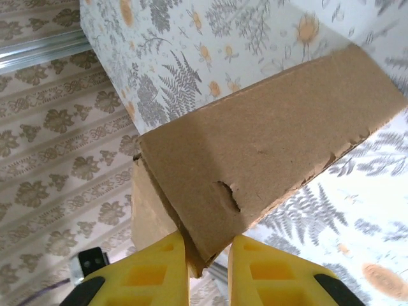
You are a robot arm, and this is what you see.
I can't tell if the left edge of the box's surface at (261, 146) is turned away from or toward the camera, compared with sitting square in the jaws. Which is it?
Toward

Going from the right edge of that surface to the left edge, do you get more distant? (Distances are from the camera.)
No

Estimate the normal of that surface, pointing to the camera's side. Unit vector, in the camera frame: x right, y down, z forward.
[0.27, -0.34, -0.90]

